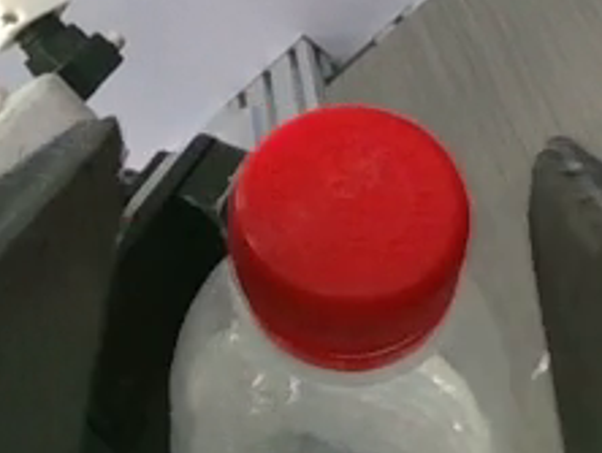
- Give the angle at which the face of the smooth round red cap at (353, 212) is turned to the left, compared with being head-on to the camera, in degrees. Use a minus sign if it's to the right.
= 2
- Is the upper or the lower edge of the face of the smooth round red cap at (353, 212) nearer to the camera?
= Lower.
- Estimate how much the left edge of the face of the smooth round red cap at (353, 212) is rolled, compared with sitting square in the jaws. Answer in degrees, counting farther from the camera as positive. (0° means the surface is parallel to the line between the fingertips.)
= 2
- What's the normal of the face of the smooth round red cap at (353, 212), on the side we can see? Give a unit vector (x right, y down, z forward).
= (-0.07, -0.43, -0.90)
